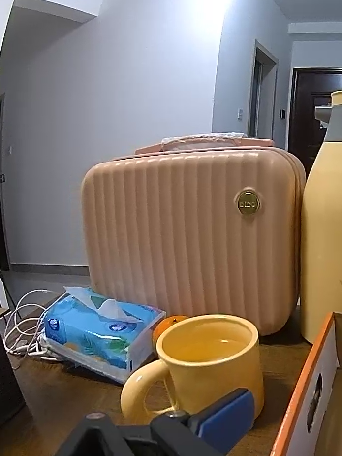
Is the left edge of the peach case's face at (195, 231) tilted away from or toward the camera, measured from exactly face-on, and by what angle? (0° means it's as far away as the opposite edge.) 24 deg away
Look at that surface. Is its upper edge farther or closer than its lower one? closer
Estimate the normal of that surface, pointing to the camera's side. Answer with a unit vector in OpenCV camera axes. (-0.46, 0.19, -0.87)
